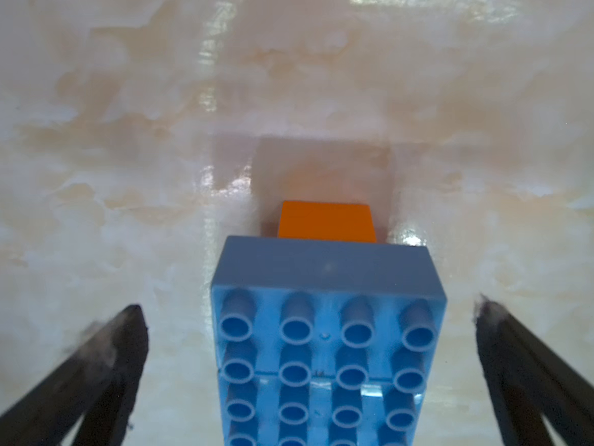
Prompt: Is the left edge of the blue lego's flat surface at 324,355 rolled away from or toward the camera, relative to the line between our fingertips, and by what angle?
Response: 0°

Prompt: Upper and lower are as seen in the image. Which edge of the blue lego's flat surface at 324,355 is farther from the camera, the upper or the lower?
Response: the lower edge

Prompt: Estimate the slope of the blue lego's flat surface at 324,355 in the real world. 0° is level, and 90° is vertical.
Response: 4°

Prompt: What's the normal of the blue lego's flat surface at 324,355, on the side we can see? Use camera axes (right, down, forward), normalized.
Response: [-0.02, 0.53, -0.85]

